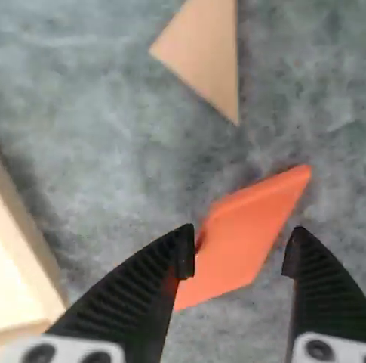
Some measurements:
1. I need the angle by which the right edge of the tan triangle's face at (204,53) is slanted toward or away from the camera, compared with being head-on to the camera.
5 degrees toward.
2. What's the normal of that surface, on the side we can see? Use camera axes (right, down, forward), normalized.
x=-0.13, y=0.41, z=-0.90
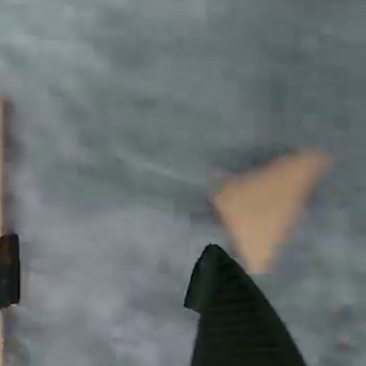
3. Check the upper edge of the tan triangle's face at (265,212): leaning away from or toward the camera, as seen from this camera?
Toward.
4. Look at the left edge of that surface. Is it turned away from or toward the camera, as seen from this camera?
Toward.
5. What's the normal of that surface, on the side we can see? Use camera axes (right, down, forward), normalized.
x=0.22, y=0.30, z=-0.93
